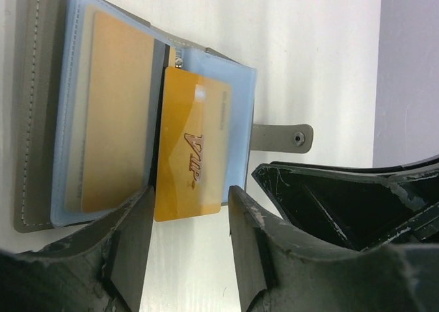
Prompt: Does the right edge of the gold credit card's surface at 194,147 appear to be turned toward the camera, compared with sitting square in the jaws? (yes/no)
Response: No

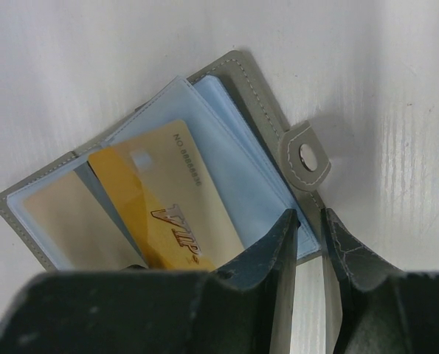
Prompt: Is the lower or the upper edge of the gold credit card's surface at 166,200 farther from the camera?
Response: The lower edge

